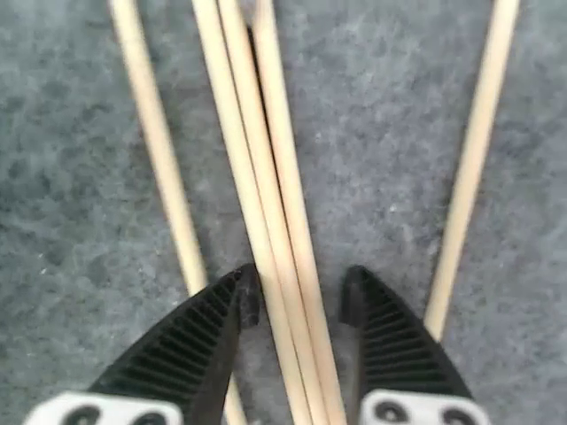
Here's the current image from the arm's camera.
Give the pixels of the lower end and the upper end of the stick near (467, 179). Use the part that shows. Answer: (431, 338) and (508, 0)
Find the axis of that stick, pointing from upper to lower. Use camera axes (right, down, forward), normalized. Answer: [-0.12, 0.96, 0.24]
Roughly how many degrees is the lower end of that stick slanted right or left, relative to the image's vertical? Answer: Left by 13°.
